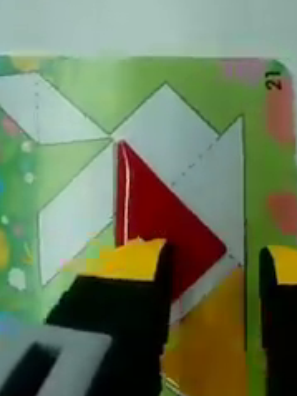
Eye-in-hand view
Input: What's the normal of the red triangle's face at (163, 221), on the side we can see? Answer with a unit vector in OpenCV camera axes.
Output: x=-0.10, y=0.00, z=-0.99
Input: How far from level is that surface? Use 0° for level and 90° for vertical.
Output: 1 degree
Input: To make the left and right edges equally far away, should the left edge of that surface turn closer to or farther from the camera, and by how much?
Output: Turn it closer to the camera by 4 degrees
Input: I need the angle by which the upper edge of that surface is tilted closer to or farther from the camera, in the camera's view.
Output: Closer to the camera by 4 degrees
